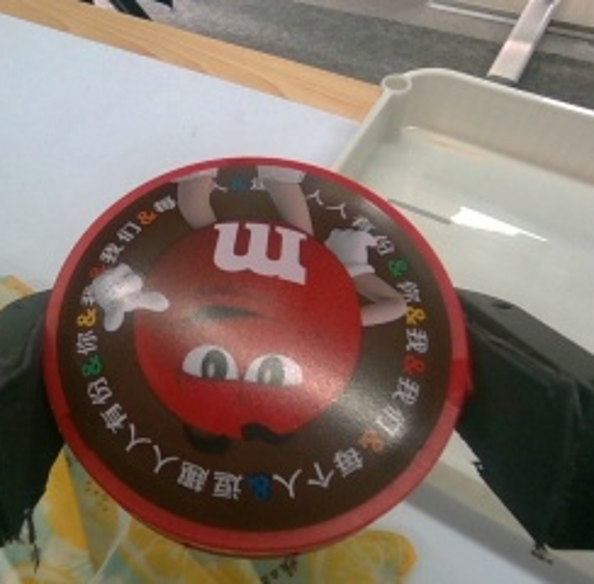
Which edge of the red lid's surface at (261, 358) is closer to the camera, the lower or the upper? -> The lower edge
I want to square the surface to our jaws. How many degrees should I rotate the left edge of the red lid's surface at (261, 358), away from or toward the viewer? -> Turn it toward the viewer by 2°
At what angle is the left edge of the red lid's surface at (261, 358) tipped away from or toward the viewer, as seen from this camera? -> Toward the viewer by 4°
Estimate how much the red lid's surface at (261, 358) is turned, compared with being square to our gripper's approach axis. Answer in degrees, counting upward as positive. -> 43
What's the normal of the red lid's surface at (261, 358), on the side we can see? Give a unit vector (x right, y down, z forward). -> (0.13, -0.43, -0.89)
